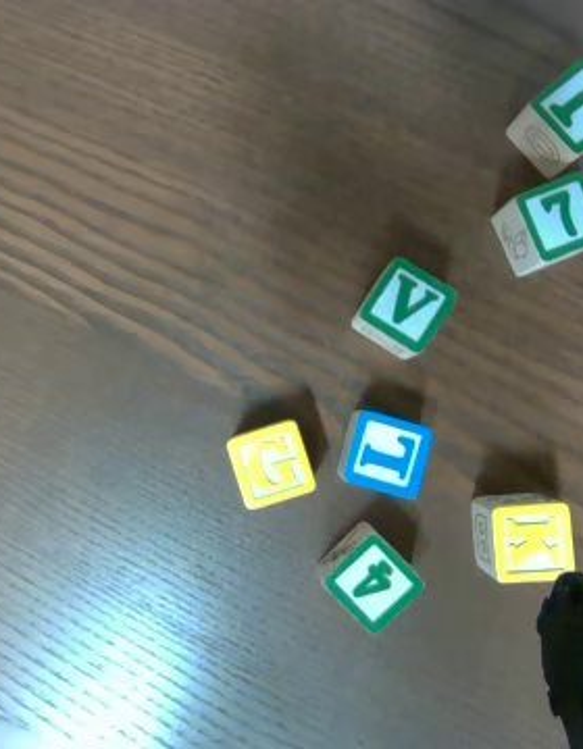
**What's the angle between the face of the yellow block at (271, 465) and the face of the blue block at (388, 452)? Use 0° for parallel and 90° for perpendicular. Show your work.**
Normal (right, down, forward): (0.02, -0.02, -1.00)
Other normal: (0.04, -0.03, -1.00)
Result: 1 deg

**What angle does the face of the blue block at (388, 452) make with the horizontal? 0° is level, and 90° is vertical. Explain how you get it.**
Normal (right, down, forward): (0.04, -0.03, -1.00)
Up: (0.03, -0.05, -1.00)
Result: 1 deg

